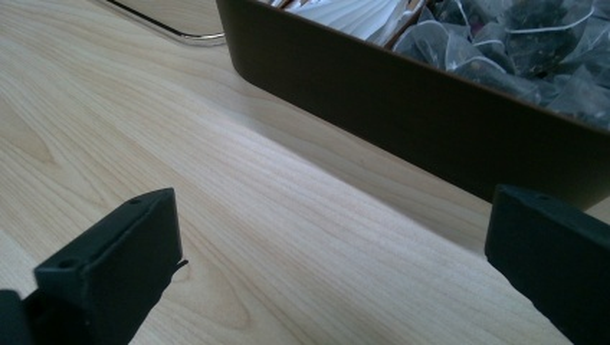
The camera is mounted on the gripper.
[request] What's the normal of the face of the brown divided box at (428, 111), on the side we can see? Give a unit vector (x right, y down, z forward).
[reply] x=-0.58, y=0.71, z=-0.41
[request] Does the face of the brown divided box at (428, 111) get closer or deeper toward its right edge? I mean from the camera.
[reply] Closer
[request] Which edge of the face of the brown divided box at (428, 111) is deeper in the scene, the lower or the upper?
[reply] The lower edge
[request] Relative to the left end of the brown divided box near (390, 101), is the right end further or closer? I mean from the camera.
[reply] Closer
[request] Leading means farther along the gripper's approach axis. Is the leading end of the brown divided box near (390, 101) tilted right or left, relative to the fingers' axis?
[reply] Left
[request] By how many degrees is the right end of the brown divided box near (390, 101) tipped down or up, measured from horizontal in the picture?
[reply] 23° down
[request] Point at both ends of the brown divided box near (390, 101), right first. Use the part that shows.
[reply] (608, 194) and (211, 26)
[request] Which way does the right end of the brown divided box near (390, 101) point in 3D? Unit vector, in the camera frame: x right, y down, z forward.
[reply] x=0.82, y=0.47, z=-0.34
